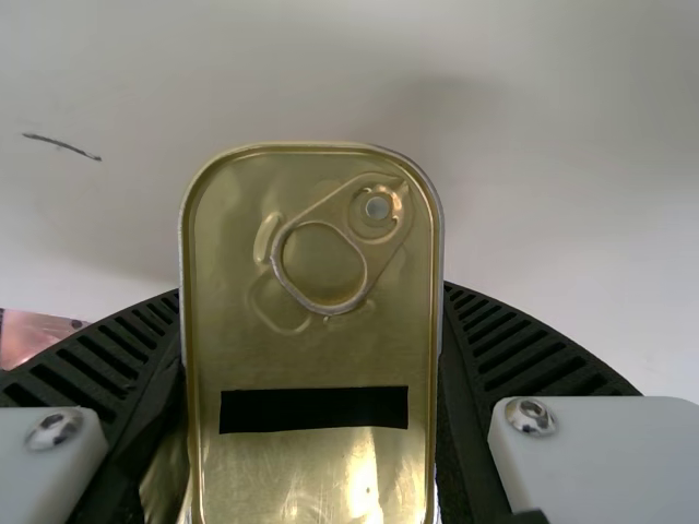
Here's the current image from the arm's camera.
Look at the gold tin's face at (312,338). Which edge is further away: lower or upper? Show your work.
Normal (right, down, forward): [0.06, 0.07, -1.00]
Result: the lower edge
